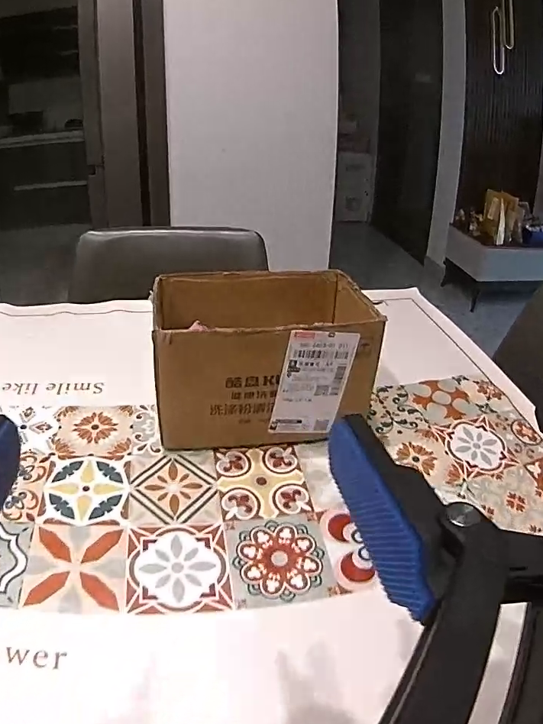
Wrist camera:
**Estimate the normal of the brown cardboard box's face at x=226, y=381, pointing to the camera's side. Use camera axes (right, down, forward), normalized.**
x=0.19, y=0.54, z=-0.82

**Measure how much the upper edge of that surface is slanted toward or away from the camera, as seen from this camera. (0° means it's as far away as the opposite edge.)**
35° toward

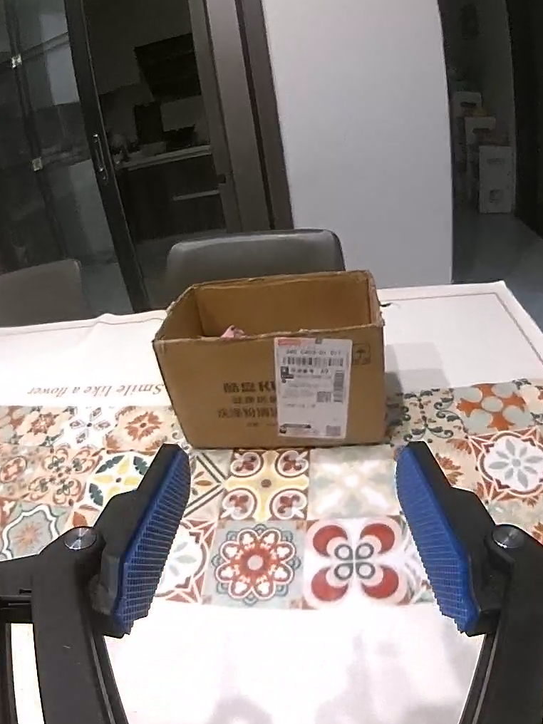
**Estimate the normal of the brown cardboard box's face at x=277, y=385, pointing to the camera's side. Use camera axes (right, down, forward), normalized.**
x=-0.13, y=0.56, z=-0.82

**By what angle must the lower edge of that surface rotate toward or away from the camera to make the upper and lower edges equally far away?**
turn it 37° toward the camera

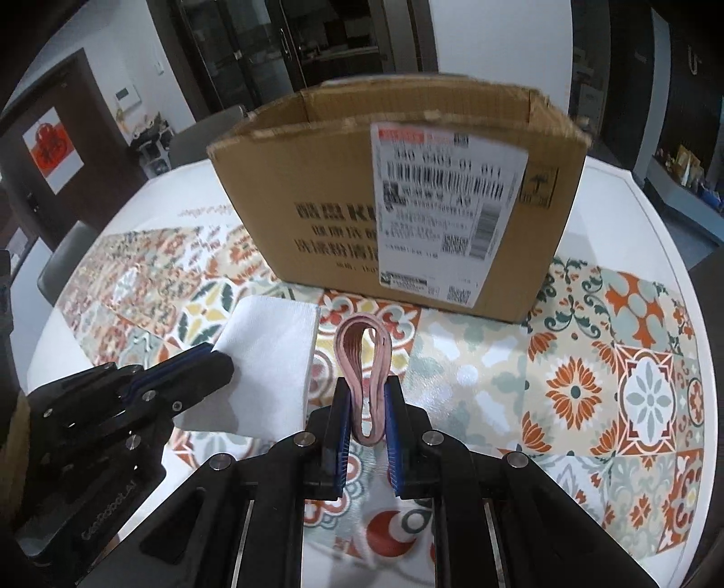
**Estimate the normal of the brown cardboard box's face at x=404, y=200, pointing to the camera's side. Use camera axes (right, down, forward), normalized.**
x=-0.33, y=0.78, z=-0.53

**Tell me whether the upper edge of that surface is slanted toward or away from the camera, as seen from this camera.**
toward

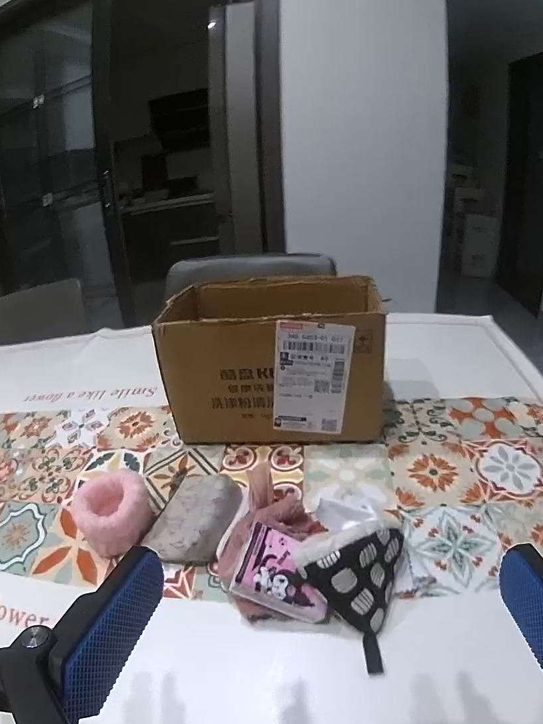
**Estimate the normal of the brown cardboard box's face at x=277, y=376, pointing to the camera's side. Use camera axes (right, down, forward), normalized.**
x=-0.12, y=0.46, z=-0.88

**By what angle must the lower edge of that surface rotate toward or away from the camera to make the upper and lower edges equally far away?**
turn it 29° toward the camera

